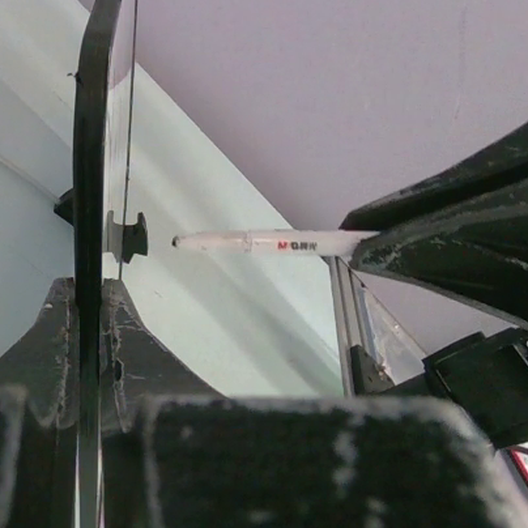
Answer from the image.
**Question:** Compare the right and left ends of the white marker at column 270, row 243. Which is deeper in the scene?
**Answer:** The right end.

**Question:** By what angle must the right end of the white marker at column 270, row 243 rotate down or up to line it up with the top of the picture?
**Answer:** Turn it 1° up.

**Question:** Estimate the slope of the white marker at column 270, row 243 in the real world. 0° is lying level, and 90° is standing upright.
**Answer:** 45°.

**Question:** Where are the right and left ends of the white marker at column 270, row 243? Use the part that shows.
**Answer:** column 377, row 243 and column 173, row 242

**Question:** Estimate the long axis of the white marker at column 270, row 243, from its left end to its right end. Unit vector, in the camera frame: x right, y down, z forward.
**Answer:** (0.99, 0.00, 0.17)

